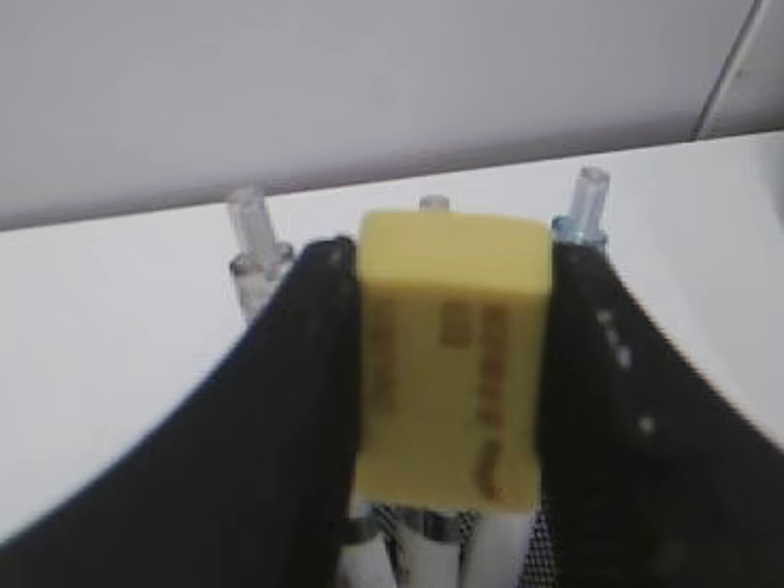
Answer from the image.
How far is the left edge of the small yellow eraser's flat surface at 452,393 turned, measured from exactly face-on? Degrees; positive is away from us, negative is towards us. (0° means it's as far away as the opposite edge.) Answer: 0
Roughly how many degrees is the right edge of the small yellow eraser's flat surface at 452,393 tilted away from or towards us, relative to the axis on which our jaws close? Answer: 1 degree towards us.
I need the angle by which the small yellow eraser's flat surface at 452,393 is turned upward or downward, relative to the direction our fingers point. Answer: 3 degrees downward.
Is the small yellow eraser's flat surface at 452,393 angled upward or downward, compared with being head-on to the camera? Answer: Downward.
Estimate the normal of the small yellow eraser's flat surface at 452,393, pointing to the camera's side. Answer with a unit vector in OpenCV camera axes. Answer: [-0.05, 0.61, -0.79]
